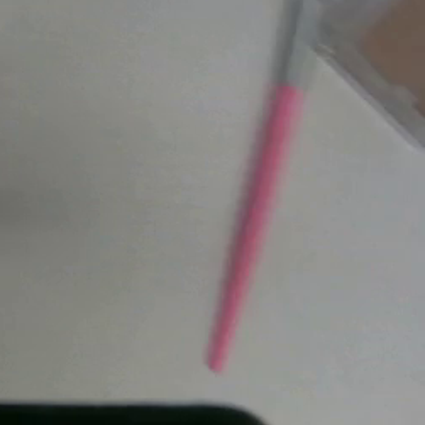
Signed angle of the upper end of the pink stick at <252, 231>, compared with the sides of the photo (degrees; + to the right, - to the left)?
16

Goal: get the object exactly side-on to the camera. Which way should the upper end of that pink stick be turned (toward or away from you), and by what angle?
Turn it 25° away from me

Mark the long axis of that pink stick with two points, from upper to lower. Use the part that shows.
<292, 85> and <212, 370>

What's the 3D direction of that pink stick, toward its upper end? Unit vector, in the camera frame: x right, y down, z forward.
x=0.20, y=-0.90, z=-0.40

